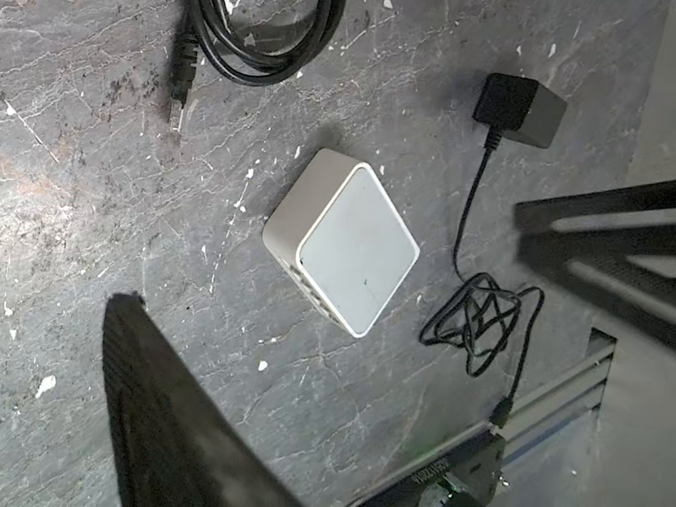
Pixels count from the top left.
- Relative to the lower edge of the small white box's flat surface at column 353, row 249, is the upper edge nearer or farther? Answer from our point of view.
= nearer
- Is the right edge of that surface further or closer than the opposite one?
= further
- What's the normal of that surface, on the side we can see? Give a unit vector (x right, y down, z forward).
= x=0.79, y=0.41, z=-0.46
